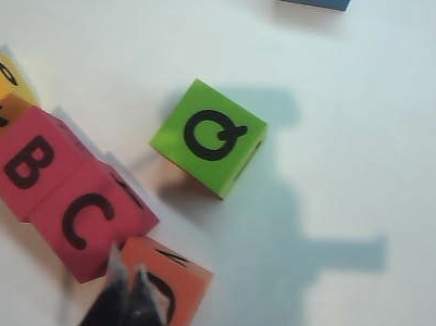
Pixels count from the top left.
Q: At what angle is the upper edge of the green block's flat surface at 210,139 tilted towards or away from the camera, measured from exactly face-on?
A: 10 degrees away
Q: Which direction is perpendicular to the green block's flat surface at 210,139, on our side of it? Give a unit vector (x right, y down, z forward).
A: [-0.06, -0.12, -0.99]
